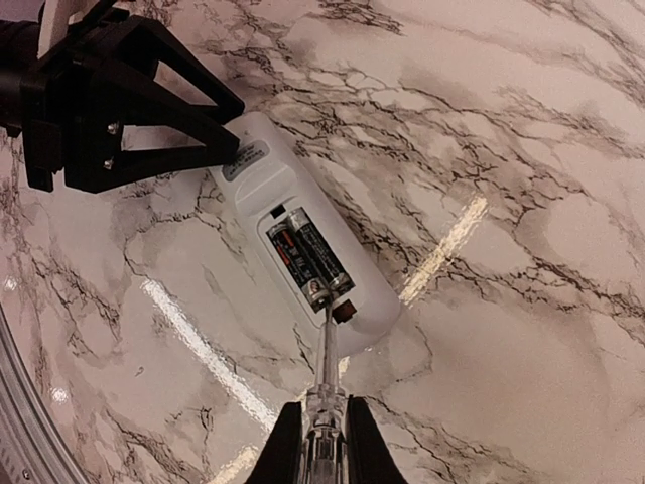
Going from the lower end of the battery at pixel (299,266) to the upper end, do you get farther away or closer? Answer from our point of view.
farther away

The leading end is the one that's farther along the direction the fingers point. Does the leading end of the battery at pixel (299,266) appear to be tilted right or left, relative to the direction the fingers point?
left

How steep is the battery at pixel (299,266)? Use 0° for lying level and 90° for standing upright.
2°

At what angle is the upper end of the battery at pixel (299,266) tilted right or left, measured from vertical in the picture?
33° left

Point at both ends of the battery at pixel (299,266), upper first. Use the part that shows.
(273,226) and (325,306)

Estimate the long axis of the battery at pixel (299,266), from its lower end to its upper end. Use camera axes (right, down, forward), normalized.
x=-0.54, y=-0.78, z=0.33

